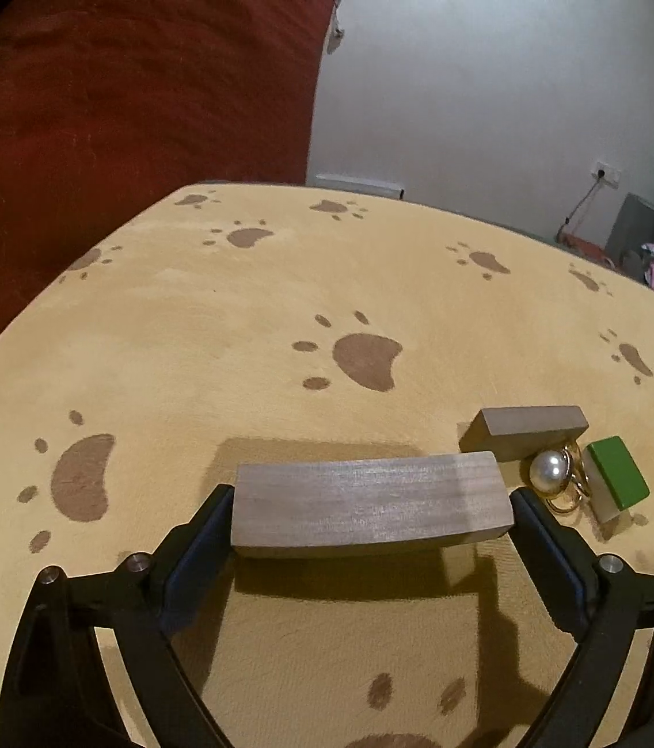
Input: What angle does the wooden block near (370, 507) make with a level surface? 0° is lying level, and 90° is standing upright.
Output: 7°
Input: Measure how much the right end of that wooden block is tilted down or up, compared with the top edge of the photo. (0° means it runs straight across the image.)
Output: 5° up
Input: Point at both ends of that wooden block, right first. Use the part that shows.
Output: (509, 487) and (230, 514)
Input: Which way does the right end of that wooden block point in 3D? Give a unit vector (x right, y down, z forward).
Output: (1.00, -0.06, -0.01)
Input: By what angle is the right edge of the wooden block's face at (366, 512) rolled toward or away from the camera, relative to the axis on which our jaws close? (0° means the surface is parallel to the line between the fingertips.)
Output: 2° away
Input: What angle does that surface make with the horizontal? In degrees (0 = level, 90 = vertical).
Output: 7°
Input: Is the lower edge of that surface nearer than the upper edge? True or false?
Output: true
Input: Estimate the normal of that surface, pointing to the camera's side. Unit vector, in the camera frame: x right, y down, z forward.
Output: (-0.05, -0.71, -0.71)
